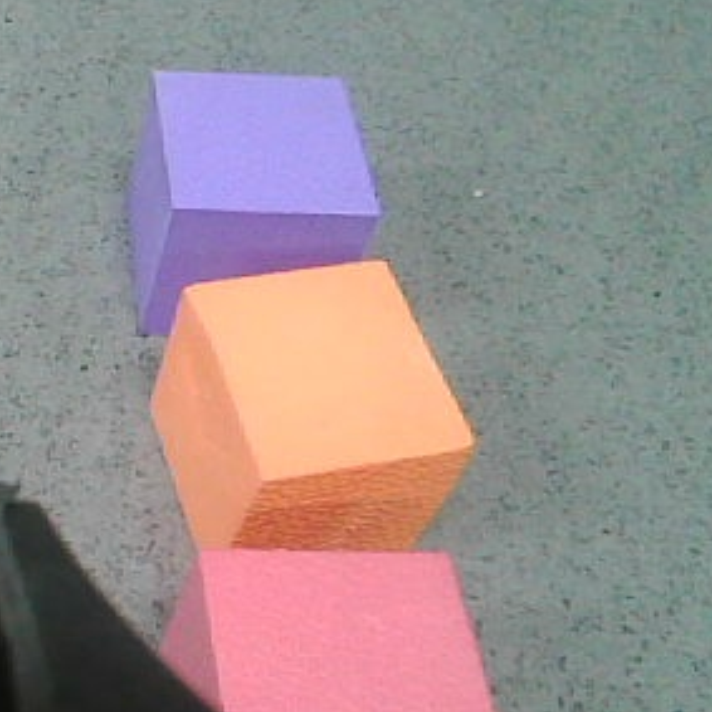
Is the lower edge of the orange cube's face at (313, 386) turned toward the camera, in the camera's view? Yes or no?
yes

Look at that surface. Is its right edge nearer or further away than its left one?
further away

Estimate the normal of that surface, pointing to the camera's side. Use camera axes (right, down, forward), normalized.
(0.27, -0.61, -0.75)

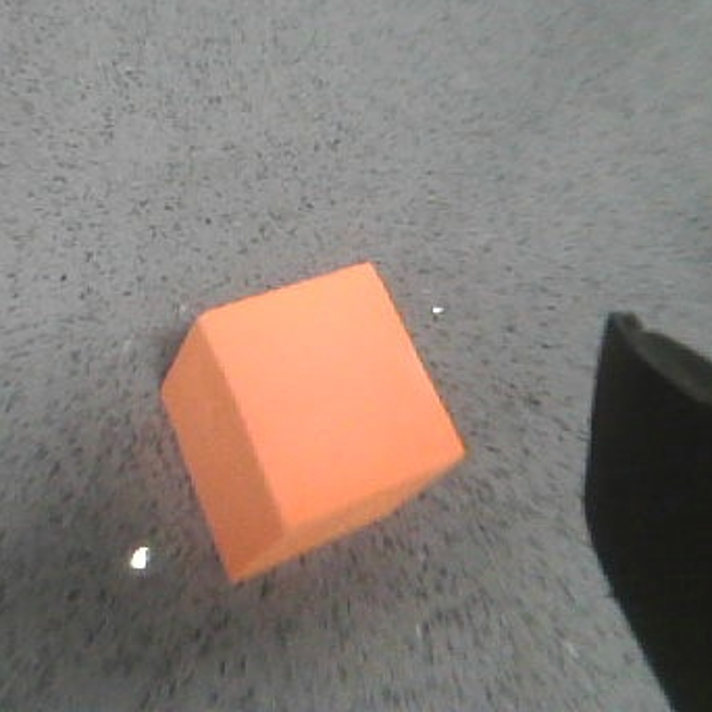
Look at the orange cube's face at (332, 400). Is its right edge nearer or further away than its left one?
further away

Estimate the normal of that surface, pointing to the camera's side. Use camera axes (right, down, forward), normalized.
(0.33, -0.41, -0.85)

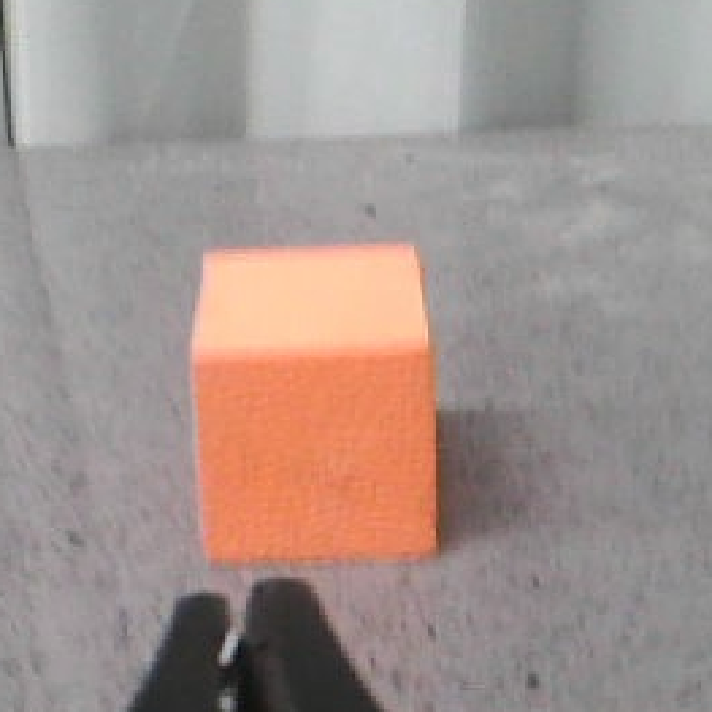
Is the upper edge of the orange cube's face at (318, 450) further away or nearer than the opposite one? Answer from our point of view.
nearer

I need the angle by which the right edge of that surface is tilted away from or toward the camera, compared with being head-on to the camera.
1 deg away from the camera

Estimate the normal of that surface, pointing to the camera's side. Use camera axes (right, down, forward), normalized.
(0.04, 0.45, -0.89)

